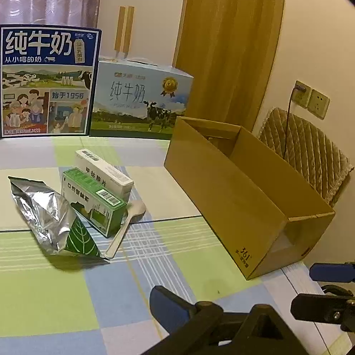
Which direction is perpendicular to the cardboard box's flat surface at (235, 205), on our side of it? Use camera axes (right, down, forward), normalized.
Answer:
[-0.83, 0.04, -0.56]
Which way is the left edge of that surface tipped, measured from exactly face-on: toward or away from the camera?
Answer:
away
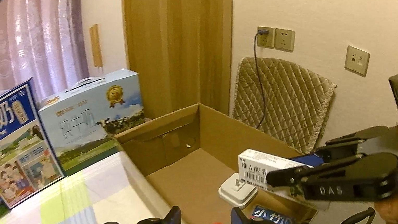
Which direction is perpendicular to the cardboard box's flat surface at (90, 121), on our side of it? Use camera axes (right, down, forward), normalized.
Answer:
[0.62, 0.30, -0.73]
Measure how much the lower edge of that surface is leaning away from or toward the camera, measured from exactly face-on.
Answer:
away by 18°
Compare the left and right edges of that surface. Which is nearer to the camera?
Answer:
left
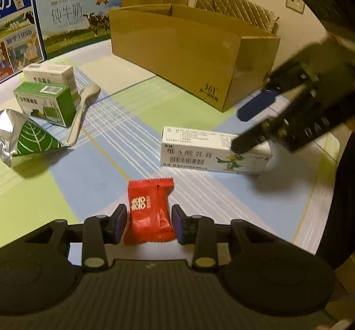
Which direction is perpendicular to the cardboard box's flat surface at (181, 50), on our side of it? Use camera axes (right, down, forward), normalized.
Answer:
[-0.70, 0.54, -0.47]
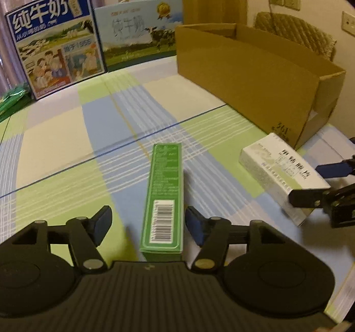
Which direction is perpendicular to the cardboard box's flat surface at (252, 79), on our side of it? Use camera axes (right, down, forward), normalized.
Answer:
[-0.85, 0.43, -0.30]
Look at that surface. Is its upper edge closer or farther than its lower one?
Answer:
closer
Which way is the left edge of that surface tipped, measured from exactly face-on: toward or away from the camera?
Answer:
away
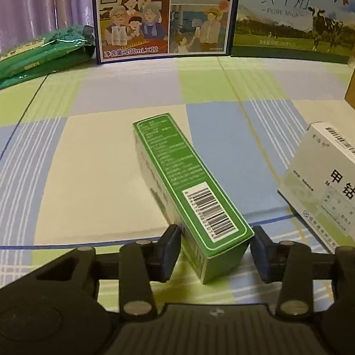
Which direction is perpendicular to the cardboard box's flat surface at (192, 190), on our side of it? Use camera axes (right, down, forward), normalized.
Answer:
[-0.06, -0.60, -0.80]
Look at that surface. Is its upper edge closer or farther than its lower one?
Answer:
farther
